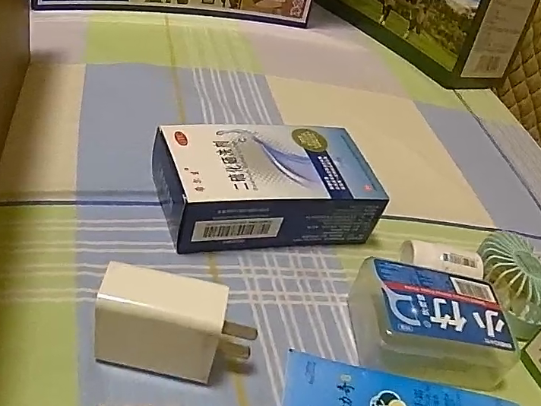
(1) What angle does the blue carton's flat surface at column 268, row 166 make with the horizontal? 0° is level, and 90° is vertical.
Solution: 4°
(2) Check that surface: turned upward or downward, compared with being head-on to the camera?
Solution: up
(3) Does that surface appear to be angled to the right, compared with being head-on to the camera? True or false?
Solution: true
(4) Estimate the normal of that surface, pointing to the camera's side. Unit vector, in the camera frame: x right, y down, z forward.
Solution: x=0.26, y=-0.72, z=-0.65
